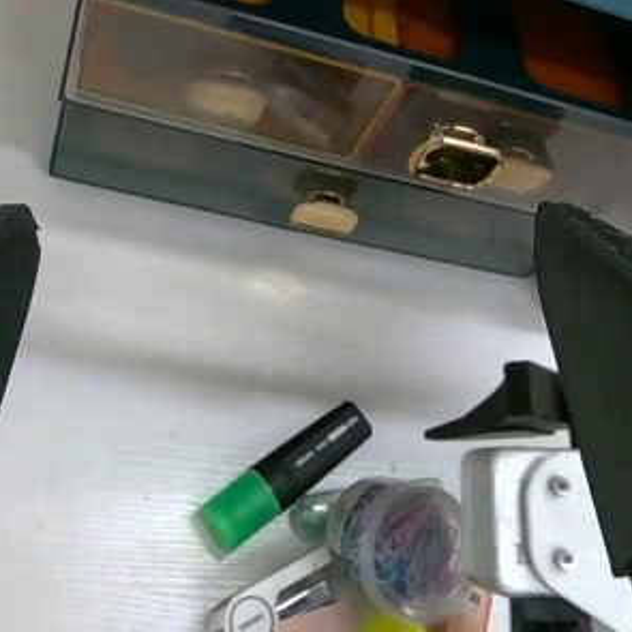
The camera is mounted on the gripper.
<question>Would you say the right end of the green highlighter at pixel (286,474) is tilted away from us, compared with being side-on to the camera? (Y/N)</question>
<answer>Y</answer>
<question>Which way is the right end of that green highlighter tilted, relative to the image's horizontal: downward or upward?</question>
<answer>Up</answer>
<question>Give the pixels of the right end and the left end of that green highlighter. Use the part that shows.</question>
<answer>(361,415) and (208,535)</answer>
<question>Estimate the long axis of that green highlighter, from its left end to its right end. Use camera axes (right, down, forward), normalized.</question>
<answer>x=0.70, y=-0.43, z=0.57</answer>
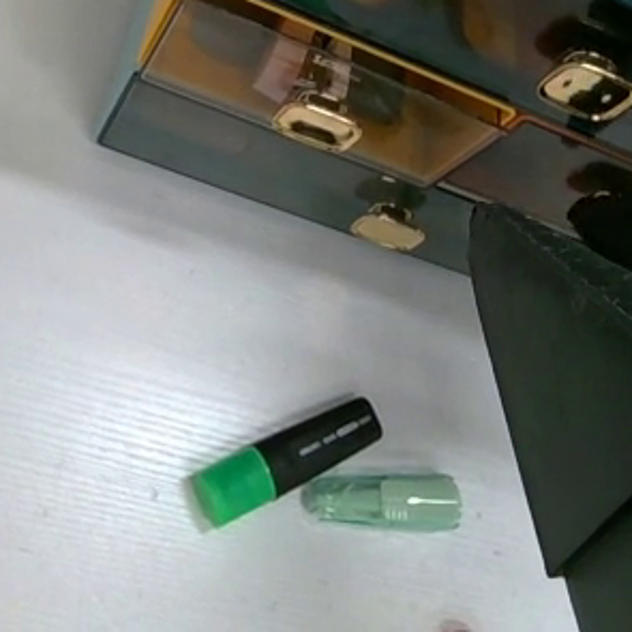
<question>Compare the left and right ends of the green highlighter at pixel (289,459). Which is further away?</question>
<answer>Right</answer>
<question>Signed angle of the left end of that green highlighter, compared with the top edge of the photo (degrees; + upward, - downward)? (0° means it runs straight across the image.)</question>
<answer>-27</answer>
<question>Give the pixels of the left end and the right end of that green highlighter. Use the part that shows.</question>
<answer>(199,504) and (376,415)</answer>
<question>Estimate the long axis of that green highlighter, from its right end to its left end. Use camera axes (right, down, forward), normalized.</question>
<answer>x=-0.77, y=0.30, z=-0.57</answer>
